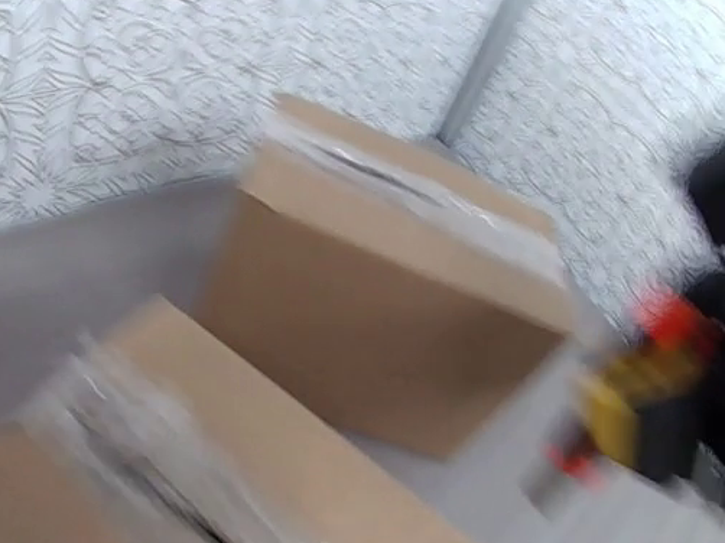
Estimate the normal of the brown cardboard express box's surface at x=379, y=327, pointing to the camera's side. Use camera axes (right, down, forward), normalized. (-0.07, 0.65, -0.76)
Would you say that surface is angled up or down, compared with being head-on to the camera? down
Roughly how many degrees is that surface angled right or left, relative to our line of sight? left by 5°
